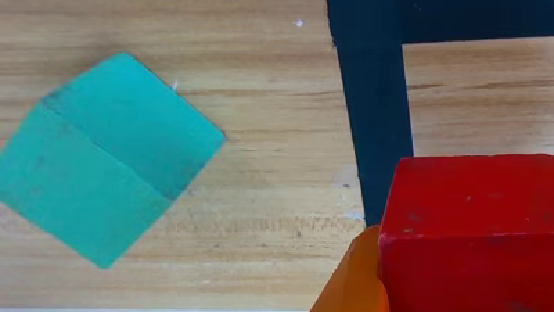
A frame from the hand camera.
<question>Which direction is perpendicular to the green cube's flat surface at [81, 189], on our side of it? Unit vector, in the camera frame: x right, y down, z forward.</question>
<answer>[-0.30, 0.47, -0.83]</answer>
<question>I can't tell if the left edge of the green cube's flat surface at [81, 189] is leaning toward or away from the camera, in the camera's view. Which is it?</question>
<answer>away</answer>
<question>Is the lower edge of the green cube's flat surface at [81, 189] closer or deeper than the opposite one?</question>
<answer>deeper</answer>
